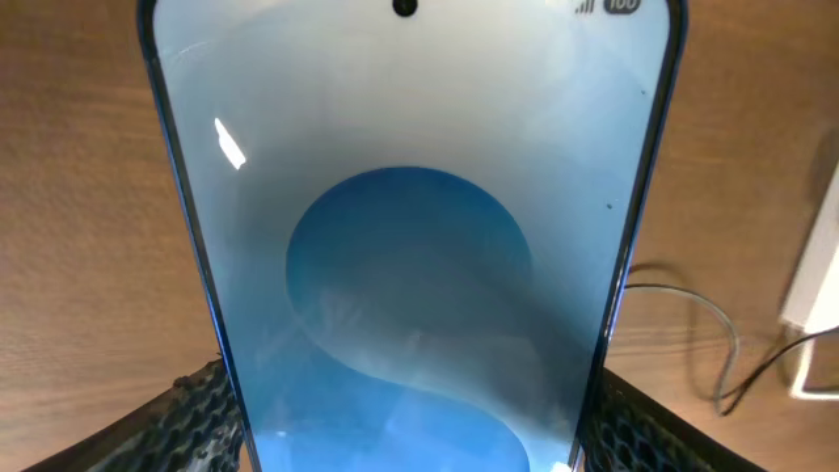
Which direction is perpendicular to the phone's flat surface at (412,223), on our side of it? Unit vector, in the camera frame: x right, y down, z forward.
[-0.02, 0.40, -0.91]
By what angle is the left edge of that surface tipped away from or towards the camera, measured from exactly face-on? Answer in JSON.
{"direction": "away", "degrees": 2}
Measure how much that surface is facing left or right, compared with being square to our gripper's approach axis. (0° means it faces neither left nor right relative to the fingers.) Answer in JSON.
{"direction": "left", "degrees": 1}
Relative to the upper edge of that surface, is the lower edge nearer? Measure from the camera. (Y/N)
N
